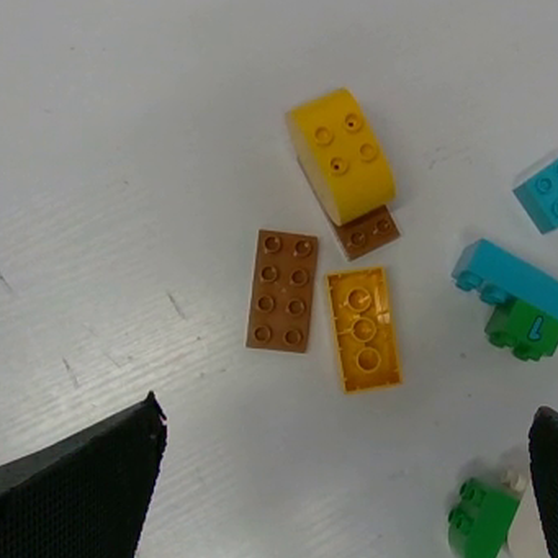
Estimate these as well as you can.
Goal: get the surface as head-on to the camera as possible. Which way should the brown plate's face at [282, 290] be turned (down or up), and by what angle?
Turn it down by 6 degrees.

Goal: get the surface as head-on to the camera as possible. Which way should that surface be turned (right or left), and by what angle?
Turn it left by 2 degrees.

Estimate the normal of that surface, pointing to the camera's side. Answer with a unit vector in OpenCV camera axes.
x=0.03, y=-0.12, z=-0.99

